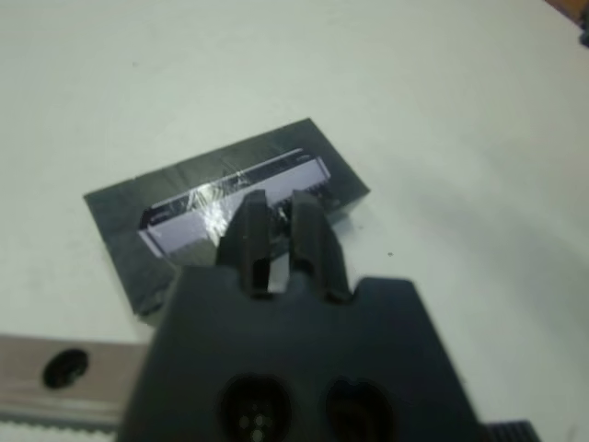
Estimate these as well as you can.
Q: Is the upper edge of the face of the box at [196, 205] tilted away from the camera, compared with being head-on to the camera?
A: yes
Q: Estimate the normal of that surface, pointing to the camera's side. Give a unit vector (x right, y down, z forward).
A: x=0.24, y=-0.44, z=-0.87
